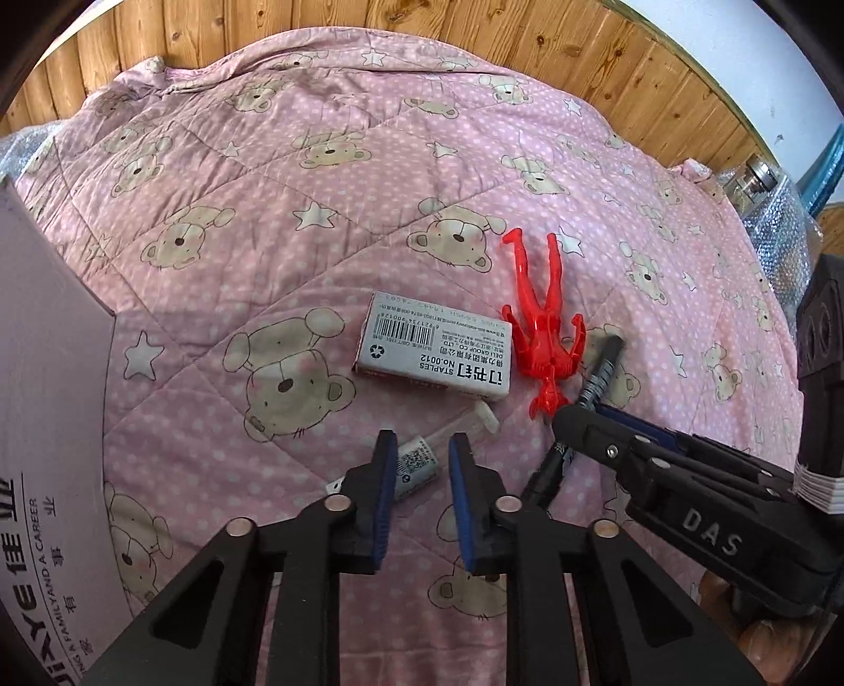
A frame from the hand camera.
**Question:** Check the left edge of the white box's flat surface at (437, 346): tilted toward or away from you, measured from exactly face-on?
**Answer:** toward me

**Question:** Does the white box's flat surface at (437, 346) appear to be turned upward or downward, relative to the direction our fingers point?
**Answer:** upward

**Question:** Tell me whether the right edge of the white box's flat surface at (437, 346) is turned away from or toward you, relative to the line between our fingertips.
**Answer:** away from me

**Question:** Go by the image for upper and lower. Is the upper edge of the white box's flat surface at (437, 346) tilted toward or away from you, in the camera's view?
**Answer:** away from me

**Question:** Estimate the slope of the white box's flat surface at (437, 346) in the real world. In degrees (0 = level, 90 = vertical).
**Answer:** 2 degrees

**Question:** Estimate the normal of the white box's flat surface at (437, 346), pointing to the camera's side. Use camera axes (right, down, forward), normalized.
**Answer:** [0.20, -0.38, -0.90]

